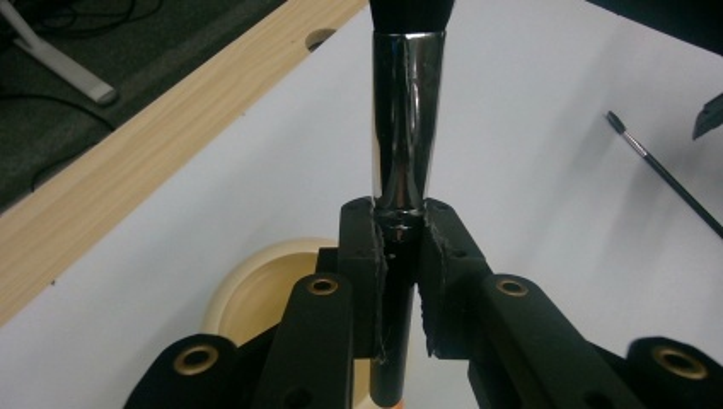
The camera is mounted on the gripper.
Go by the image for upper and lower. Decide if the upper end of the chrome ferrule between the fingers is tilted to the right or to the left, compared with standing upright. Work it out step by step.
Ends: upper (413, 32); lower (396, 241)
Axis, lower to upper (right, down, forward): (0.02, -0.88, -0.47)
Up: (0.06, -0.45, -0.89)
Result: Left.
